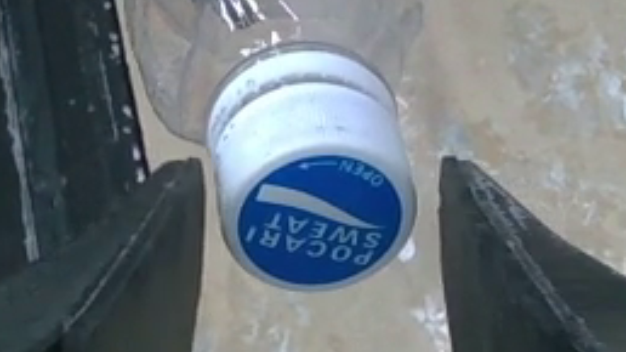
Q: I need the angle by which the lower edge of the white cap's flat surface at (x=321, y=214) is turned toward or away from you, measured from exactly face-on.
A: 37 degrees away
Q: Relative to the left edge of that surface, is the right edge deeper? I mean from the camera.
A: yes
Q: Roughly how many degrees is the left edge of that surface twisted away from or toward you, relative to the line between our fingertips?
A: 7 degrees toward
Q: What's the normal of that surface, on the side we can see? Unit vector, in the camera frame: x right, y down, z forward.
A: x=0.11, y=0.57, z=-0.82
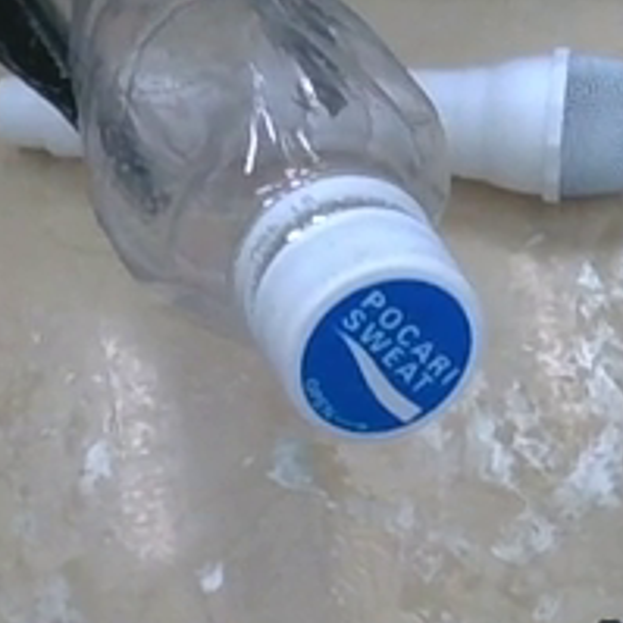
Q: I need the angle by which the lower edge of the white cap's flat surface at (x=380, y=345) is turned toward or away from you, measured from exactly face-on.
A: 26 degrees away
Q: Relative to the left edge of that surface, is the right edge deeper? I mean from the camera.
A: yes
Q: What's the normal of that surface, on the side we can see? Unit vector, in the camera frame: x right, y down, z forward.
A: x=0.29, y=0.39, z=-0.87
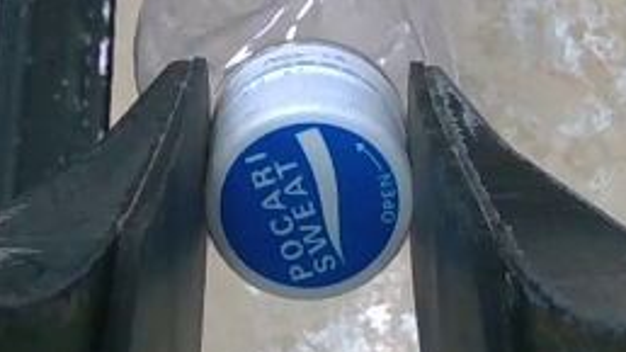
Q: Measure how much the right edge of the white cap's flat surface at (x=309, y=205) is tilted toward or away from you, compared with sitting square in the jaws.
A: 4 degrees away
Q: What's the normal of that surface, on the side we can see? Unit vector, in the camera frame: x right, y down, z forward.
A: x=0.06, y=0.37, z=-0.93
